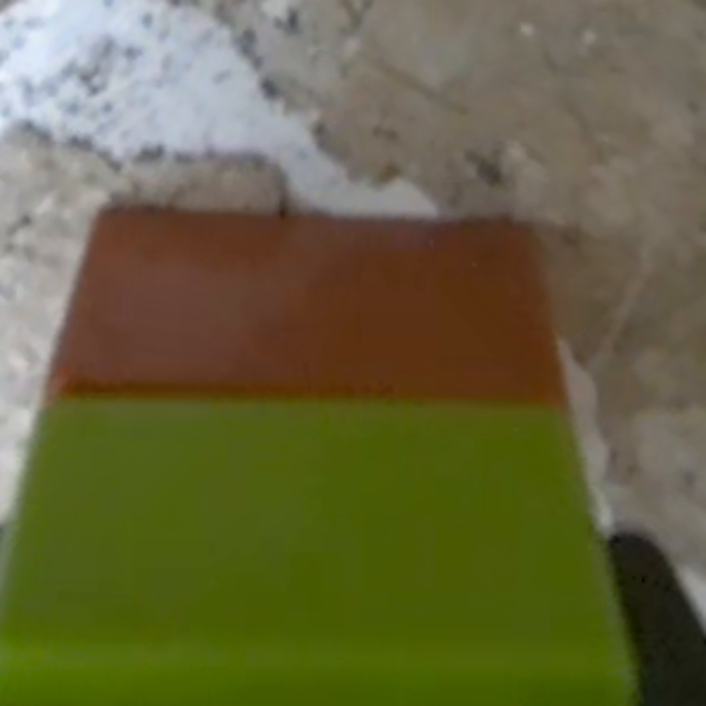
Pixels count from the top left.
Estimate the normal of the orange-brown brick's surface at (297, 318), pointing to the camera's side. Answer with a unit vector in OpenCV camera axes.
(0.03, -0.78, -0.62)
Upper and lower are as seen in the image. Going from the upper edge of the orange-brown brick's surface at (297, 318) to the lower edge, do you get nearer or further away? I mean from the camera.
nearer
